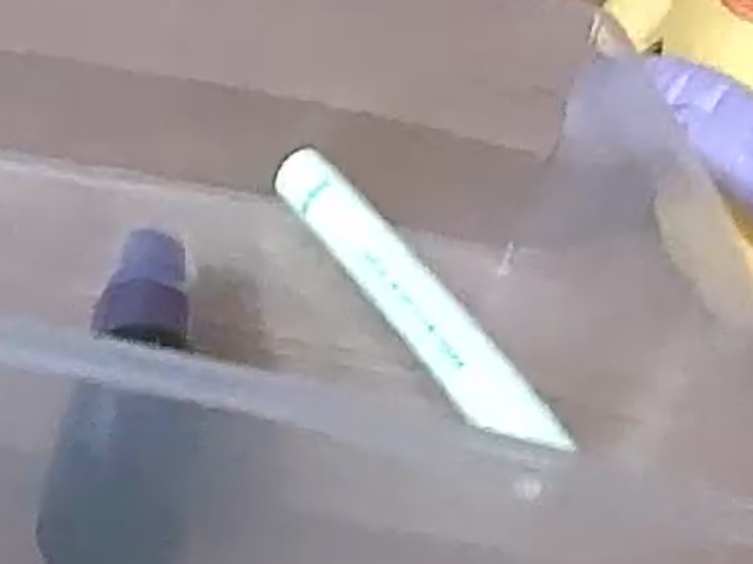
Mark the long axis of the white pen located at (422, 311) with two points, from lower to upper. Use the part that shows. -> (550, 469) and (282, 161)
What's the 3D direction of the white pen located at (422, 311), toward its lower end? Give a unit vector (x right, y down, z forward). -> x=0.57, y=0.61, z=-0.55
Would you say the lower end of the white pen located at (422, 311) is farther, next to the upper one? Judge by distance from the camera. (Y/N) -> N
